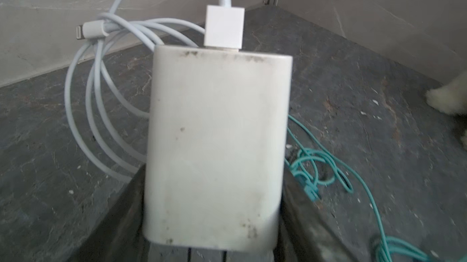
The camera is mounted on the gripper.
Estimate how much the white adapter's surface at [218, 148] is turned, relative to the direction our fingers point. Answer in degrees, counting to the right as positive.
-1
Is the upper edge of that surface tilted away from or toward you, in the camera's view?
Toward me
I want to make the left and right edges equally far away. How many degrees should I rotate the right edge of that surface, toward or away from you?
Turn it toward me by 1 degree
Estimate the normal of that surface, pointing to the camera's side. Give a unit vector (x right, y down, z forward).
x=0.08, y=0.32, z=-0.95
